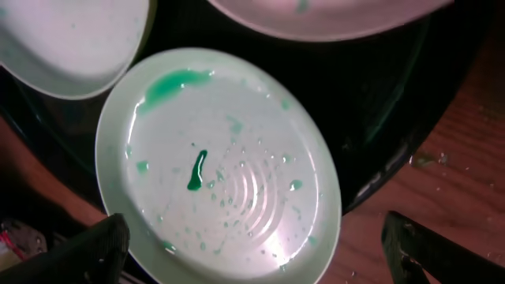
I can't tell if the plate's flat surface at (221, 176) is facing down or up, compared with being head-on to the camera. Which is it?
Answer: down
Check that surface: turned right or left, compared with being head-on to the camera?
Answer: left
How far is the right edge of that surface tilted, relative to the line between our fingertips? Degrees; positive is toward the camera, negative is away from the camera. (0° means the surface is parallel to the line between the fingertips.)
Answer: 21
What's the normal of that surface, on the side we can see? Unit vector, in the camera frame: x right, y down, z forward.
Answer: x=-0.36, y=0.24, z=-0.90
